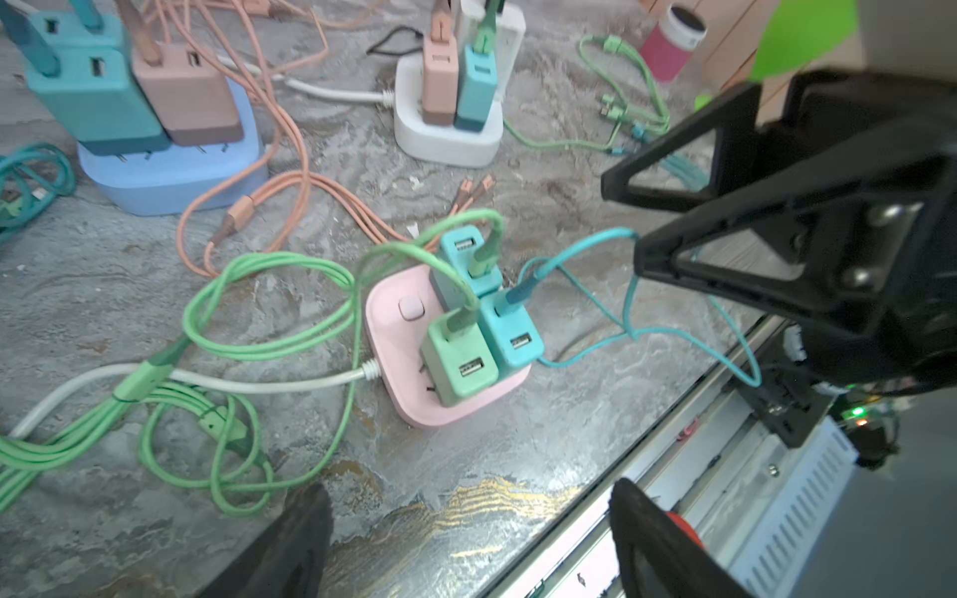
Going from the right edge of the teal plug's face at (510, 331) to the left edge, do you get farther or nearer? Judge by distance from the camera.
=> nearer
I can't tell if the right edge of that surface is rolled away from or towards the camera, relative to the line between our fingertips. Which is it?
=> away
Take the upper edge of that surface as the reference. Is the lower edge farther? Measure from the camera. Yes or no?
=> no
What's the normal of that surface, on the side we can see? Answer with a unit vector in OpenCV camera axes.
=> [0.31, -0.42, -0.85]
